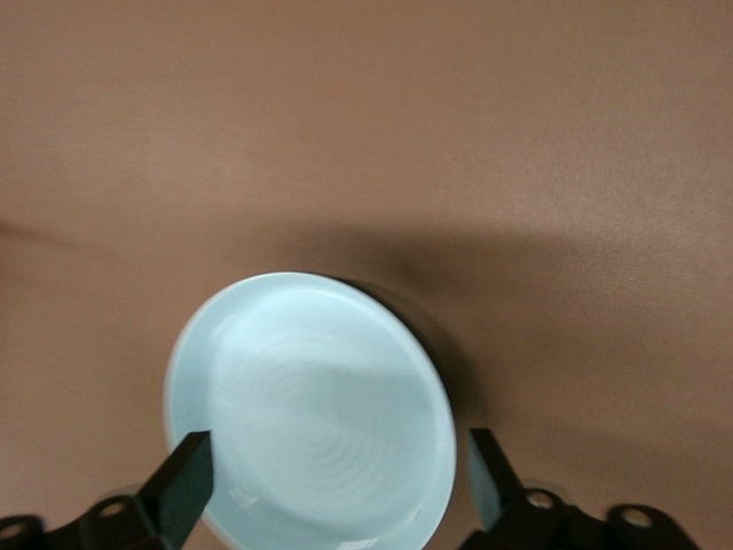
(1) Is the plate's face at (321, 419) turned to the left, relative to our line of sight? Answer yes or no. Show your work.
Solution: Normal (right, down, forward): x=-0.34, y=0.09, z=-0.94
Result: yes
